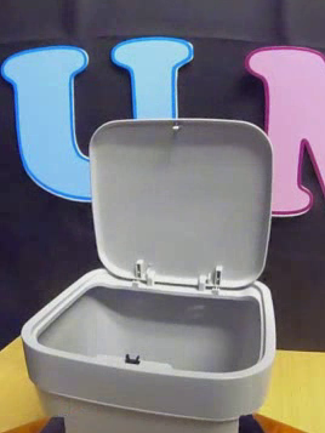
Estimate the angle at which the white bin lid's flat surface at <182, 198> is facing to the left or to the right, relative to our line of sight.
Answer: to the left by 7 deg
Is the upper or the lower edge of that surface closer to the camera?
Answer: the upper edge
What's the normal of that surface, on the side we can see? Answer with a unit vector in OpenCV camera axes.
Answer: [-0.17, 0.31, -0.93]
